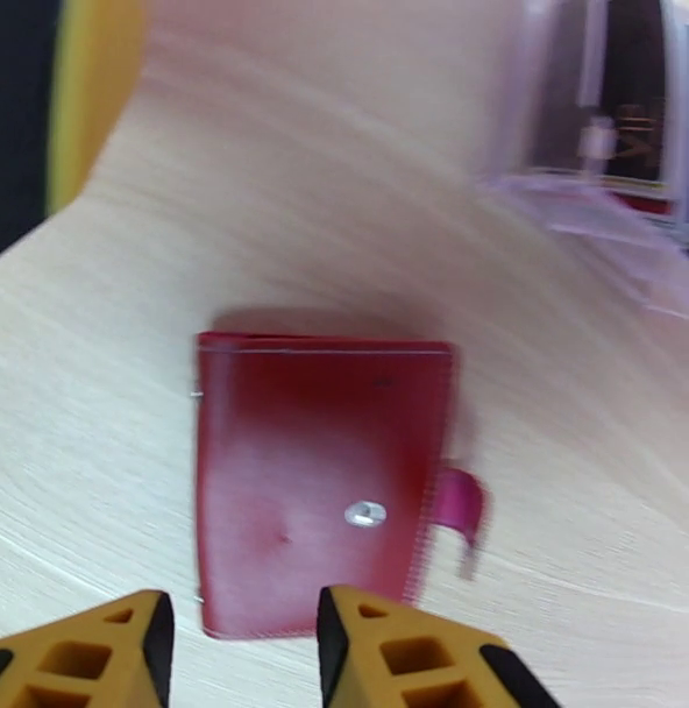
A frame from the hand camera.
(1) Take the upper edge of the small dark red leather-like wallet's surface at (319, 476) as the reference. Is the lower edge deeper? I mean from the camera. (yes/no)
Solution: yes
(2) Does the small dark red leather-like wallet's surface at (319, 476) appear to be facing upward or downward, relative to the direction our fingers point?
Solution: up
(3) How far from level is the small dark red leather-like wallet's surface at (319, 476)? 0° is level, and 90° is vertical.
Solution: 1 deg
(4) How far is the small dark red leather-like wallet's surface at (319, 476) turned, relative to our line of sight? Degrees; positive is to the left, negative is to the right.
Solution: -8
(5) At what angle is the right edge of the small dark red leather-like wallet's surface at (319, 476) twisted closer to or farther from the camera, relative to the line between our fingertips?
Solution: closer by 2 deg
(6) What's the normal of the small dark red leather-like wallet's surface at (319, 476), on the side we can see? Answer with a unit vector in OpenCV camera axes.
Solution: x=0.18, y=0.18, z=-0.97
